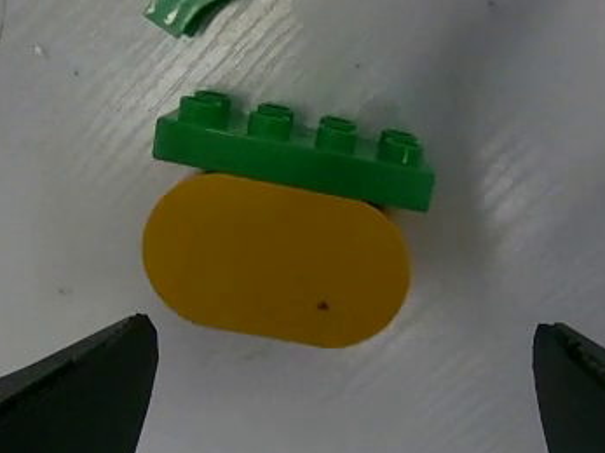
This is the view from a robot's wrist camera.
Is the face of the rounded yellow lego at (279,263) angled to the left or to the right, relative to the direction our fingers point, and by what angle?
to the right by 2°
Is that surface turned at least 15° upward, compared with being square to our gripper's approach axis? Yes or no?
yes
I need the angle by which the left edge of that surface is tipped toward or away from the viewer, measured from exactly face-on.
away from the viewer by 7°
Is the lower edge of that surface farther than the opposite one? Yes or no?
yes
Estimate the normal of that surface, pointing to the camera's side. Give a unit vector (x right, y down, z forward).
x=-0.08, y=0.29, z=-0.95
